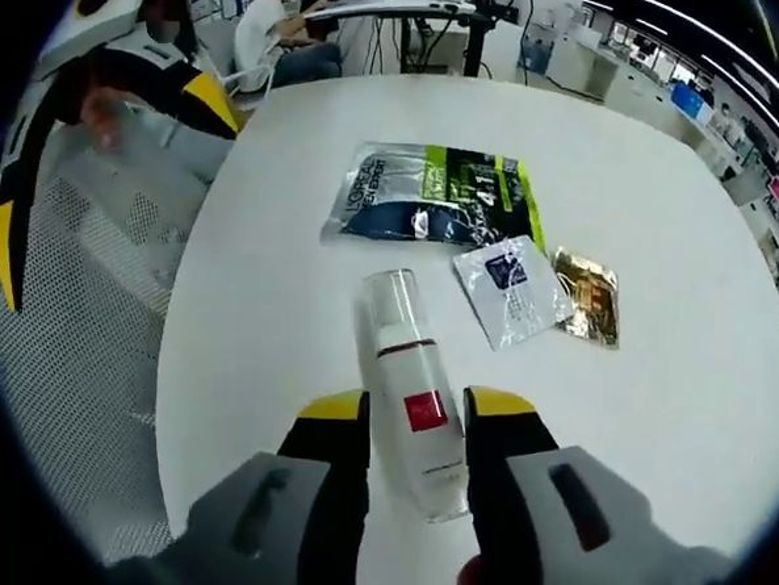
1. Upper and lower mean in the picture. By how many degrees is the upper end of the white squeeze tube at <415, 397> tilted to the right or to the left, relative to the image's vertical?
14° to the left
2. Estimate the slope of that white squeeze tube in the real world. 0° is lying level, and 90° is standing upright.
0°
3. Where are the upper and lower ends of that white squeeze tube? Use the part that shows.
<387, 271> and <448, 519>
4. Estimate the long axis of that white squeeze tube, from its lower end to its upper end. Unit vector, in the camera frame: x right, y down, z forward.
(-0.18, -0.87, 0.46)
